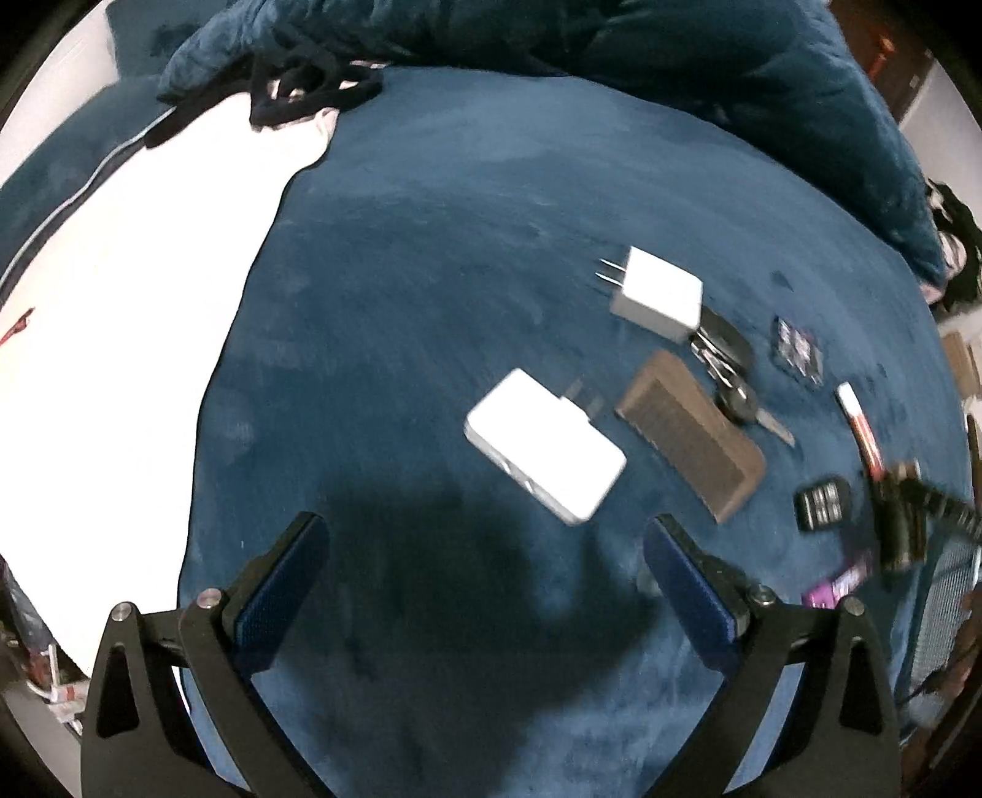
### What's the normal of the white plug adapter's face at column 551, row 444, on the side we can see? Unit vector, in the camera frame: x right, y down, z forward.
(0.10, -0.43, -0.90)

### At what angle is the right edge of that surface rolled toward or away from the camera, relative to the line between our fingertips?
Away by 5°.

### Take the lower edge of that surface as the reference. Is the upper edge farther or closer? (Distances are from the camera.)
Farther.

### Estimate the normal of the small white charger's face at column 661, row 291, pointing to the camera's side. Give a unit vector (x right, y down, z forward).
(0.04, -0.29, -0.96)

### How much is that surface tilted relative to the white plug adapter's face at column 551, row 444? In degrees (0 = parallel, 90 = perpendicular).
10°.

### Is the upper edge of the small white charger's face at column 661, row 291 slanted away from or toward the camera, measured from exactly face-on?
Away.

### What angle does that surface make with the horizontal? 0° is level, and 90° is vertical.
8°.

